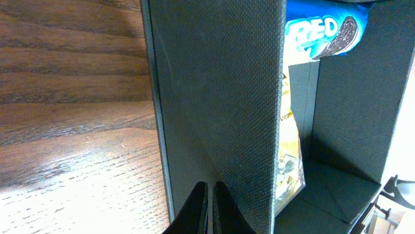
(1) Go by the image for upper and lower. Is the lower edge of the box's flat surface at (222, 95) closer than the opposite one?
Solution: no
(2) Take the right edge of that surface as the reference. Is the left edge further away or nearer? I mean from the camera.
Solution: further away
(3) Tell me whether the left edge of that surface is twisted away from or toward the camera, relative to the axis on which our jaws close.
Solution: away
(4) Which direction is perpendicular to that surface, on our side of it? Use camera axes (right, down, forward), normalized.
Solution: [-0.76, 0.23, -0.61]
